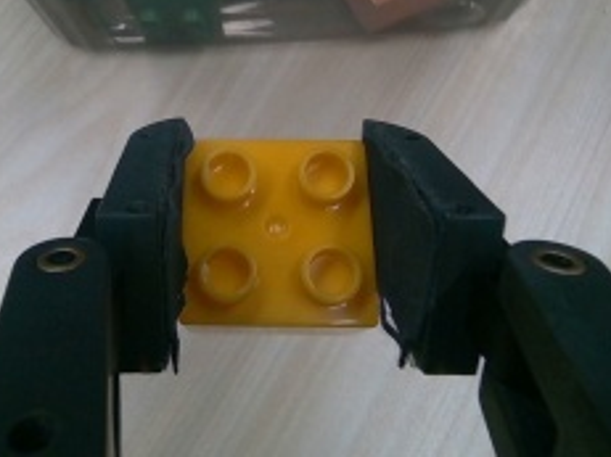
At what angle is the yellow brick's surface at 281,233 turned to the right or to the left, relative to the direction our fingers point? 0°
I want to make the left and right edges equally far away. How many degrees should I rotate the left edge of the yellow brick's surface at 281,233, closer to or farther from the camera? turn it farther from the camera by 6°
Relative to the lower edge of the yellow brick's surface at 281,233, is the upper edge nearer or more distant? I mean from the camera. more distant
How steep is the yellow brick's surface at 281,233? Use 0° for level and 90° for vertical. 7°
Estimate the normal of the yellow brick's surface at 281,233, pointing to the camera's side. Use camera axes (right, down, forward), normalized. x=0.14, y=-0.20, z=-0.97
